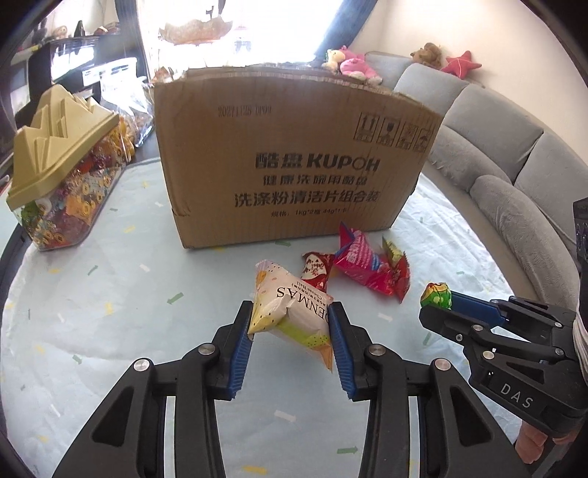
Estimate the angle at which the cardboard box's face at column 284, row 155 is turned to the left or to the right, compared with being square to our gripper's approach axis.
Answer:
To the right by 17 deg.
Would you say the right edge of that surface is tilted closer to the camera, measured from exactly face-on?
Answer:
No.
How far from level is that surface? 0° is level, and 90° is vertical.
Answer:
90 deg.
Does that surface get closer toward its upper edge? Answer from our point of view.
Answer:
Yes.
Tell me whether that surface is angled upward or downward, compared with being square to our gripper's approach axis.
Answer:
Downward.
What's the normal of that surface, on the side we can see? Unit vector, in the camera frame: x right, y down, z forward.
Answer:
[0.25, 0.73, -0.63]
